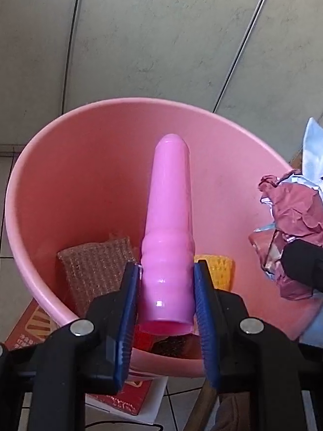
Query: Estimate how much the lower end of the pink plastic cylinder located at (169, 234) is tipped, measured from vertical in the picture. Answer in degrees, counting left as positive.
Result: 2
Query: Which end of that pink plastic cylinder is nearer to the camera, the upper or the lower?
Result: Lower
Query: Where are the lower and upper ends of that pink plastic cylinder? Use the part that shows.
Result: (165, 335) and (172, 134)
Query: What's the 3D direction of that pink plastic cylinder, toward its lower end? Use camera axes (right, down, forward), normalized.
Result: [-0.04, 0.77, -0.63]
